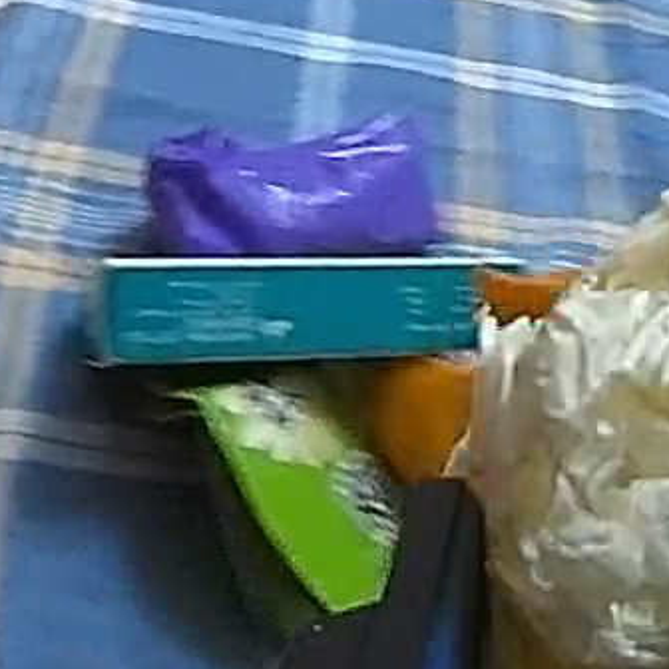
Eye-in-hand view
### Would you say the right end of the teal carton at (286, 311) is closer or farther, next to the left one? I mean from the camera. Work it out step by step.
Ends: right (480, 305); left (94, 316)
Axis, left to right (right, down, forward): (0.96, -0.04, 0.27)
Result: farther

